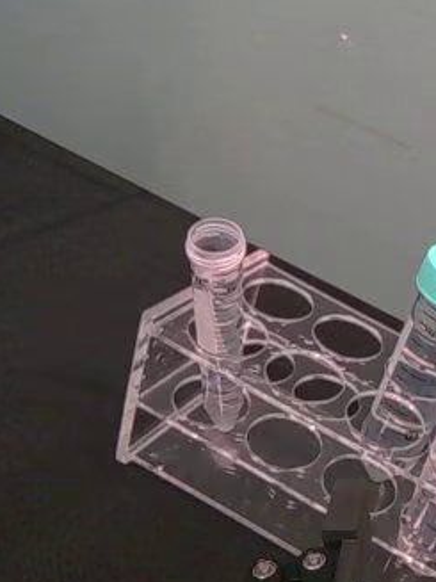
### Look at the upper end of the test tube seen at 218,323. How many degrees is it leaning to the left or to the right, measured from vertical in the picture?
2° to the left.

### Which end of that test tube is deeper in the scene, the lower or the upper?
The lower end.

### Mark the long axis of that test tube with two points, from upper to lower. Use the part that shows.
215,219 and 223,430

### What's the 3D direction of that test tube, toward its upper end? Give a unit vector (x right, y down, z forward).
x=-0.03, y=-0.71, z=-0.70

